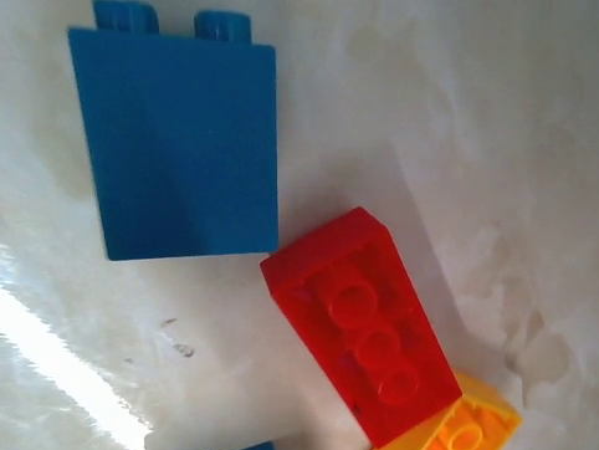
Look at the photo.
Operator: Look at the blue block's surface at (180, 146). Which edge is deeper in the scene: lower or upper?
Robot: the lower edge
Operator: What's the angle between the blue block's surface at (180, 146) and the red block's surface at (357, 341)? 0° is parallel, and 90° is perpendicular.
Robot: 1 degree
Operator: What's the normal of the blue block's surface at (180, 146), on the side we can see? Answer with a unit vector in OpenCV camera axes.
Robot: [0.24, 0.29, -0.93]
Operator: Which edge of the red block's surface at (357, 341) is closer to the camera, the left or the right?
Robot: the left edge
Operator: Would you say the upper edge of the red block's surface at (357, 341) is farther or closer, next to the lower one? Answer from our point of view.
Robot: closer
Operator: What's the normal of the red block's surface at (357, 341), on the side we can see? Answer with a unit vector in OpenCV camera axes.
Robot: [0.26, 0.29, -0.92]
